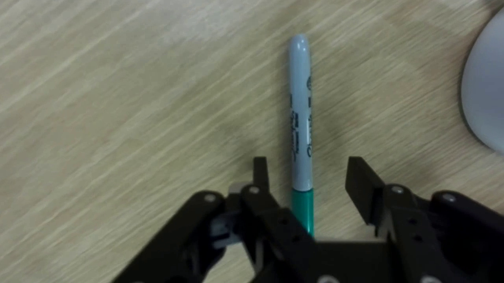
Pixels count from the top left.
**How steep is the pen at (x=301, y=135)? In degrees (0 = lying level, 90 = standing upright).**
3 degrees

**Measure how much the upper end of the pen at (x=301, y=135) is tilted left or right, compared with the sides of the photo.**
1 degree left

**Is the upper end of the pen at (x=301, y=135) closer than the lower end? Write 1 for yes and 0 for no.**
1

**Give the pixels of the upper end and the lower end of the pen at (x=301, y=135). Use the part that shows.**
(x=299, y=34) and (x=303, y=235)

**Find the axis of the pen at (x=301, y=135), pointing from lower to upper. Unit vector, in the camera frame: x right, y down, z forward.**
x=-0.07, y=-0.96, z=-0.27

